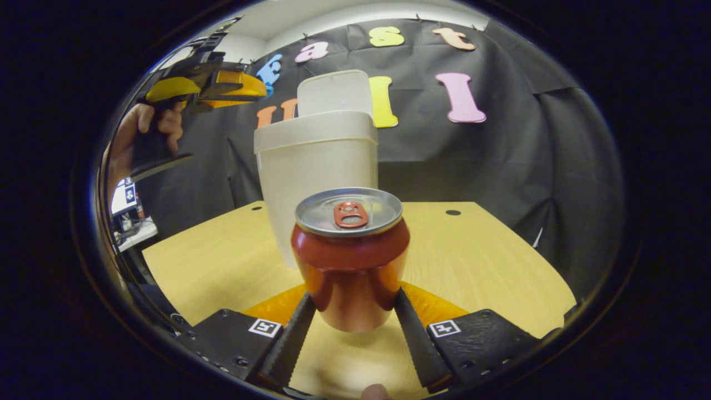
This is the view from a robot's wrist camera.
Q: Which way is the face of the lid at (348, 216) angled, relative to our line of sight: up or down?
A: up
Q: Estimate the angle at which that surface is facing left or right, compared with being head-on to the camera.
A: 6 deg left
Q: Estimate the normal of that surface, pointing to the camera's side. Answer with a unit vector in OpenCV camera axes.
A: (-0.04, -0.88, -0.48)
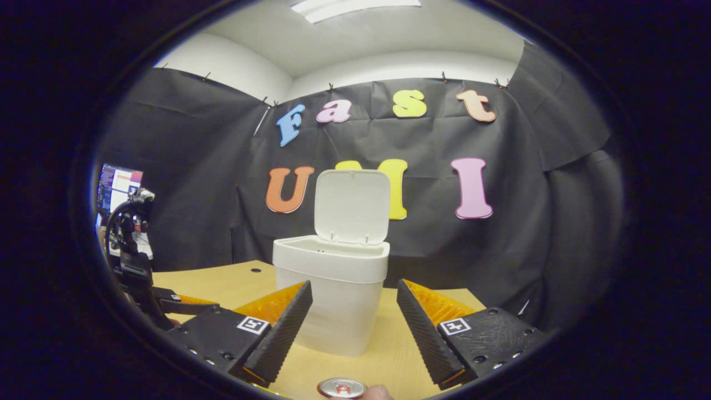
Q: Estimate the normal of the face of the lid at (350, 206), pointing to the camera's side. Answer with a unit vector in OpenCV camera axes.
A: (-0.21, 0.02, -0.98)
